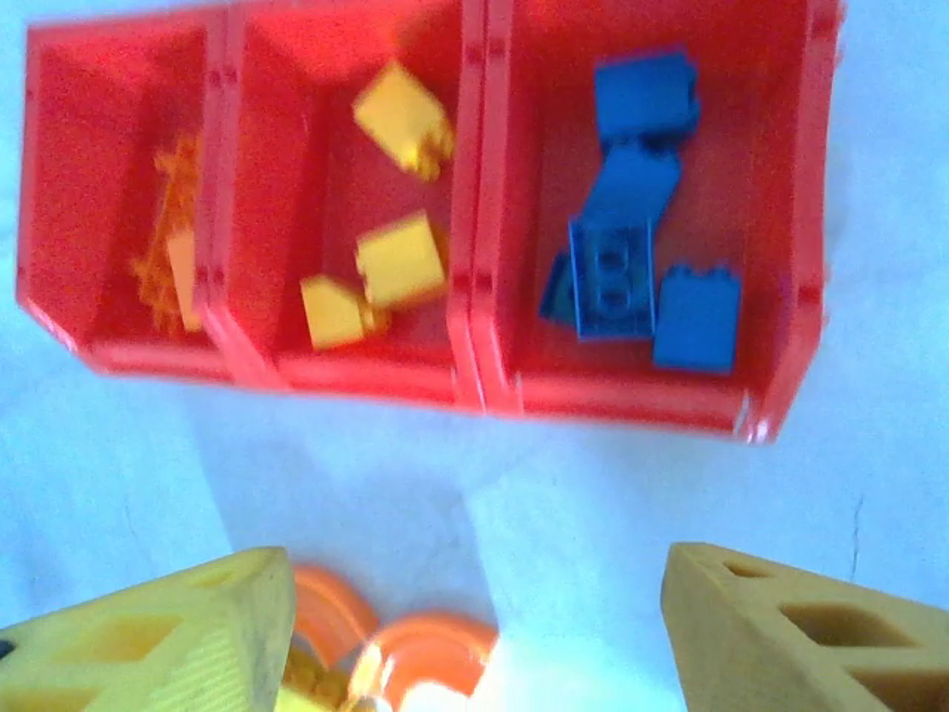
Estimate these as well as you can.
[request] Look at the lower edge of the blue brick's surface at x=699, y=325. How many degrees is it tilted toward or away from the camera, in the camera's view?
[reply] toward by 3°
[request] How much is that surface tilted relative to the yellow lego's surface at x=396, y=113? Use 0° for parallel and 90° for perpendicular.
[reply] 1°
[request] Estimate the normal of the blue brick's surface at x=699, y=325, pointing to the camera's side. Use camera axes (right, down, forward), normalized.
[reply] [-0.26, 0.00, -0.97]
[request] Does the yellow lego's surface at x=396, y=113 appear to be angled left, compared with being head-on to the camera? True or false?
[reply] true
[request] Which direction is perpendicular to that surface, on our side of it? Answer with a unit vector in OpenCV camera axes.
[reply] [-0.25, 0.03, -0.97]
